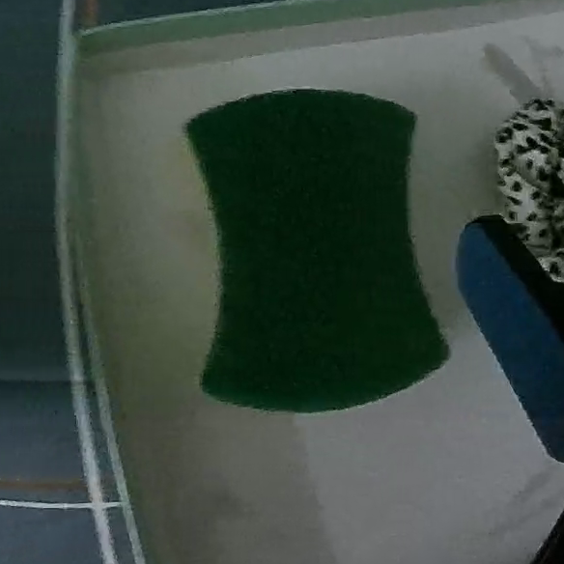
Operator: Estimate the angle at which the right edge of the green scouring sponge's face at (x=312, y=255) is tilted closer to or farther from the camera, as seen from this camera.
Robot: 13° farther from the camera.
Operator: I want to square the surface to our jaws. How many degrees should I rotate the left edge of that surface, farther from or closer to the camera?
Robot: Turn it 3° farther from the camera.
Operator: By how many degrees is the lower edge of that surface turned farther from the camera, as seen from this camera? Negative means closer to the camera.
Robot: -8
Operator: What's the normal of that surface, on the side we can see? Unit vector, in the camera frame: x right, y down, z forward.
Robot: x=0.18, y=-0.09, z=-0.98
